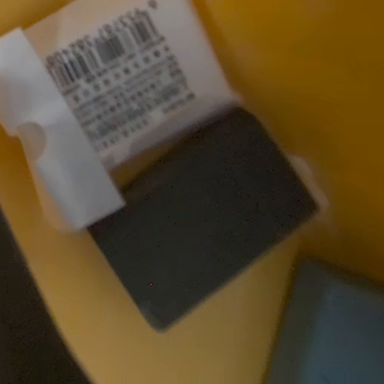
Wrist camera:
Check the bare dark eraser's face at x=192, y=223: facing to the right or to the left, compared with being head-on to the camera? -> To the right.
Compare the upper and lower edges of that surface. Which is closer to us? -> The upper edge.
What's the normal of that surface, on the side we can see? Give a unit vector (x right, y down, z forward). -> x=0.40, y=0.37, z=-0.84
